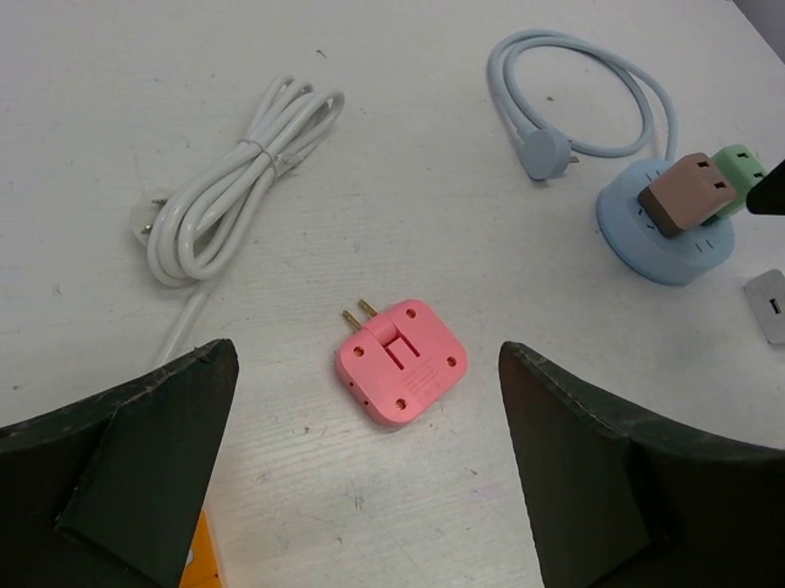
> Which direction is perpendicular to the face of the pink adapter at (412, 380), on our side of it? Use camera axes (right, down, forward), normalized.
[0.27, -0.43, -0.86]
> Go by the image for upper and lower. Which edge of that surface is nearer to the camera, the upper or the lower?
Lower
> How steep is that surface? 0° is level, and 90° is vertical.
0 degrees
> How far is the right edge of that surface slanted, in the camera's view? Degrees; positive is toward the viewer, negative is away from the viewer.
-19
